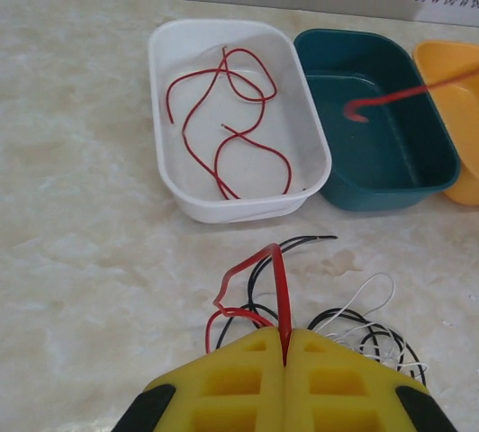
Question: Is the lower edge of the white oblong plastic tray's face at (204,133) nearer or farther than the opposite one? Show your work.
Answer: Normal (right, down, forward): x=0.10, y=-0.44, z=-0.89
Result: Nearer.

